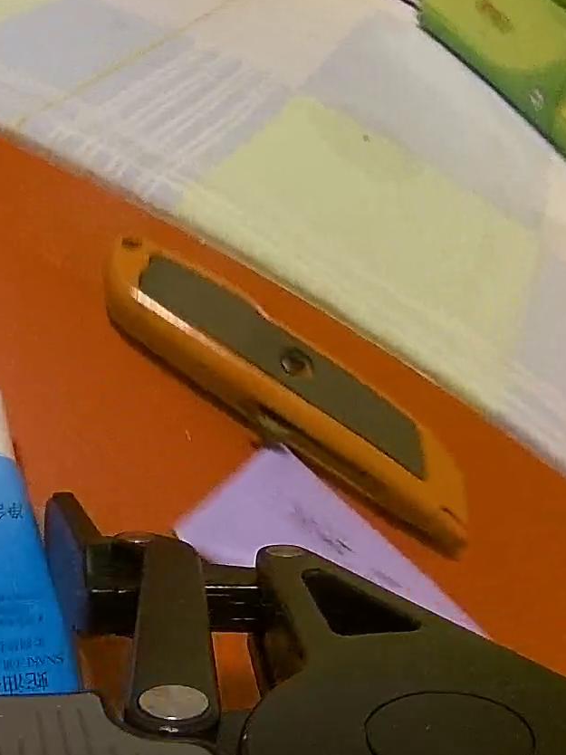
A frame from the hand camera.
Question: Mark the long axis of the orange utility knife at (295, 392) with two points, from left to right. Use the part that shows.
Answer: (107, 259) and (472, 532)

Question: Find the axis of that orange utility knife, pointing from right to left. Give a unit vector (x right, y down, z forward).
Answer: (-0.82, -0.58, 0.02)

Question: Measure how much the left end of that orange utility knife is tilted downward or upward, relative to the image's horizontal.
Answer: 37° up

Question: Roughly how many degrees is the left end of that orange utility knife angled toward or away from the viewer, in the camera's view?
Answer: 0°

